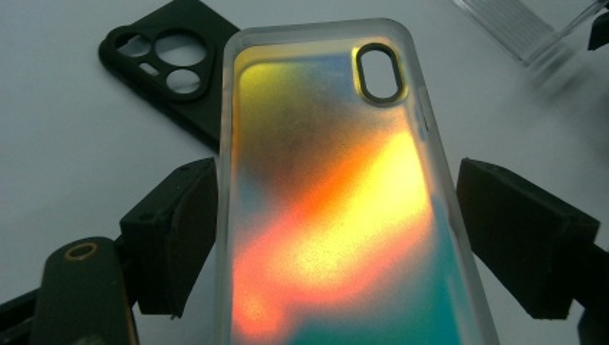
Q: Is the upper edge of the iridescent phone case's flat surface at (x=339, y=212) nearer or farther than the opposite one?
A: farther
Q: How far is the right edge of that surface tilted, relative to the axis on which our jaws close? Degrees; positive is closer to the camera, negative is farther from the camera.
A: 3
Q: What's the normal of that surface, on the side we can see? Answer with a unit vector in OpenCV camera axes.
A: [-0.05, -0.32, -0.94]
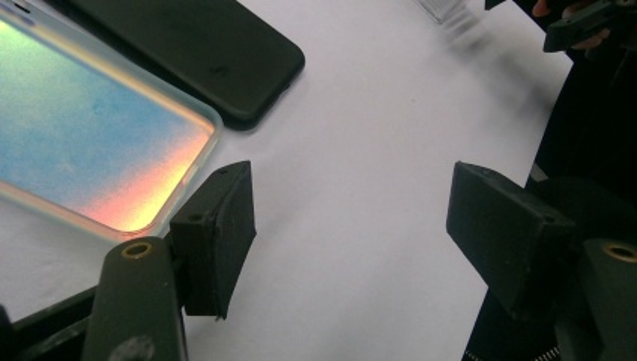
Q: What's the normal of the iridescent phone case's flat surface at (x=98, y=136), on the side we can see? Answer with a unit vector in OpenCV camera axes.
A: [0.43, -0.42, -0.80]
